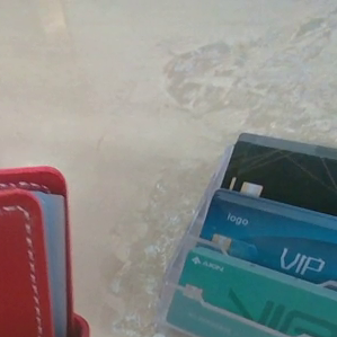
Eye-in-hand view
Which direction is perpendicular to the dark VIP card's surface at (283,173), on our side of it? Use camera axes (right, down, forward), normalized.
x=-0.35, y=0.12, z=-0.93

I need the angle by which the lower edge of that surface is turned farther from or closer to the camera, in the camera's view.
farther from the camera by 8°

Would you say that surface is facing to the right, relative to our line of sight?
no

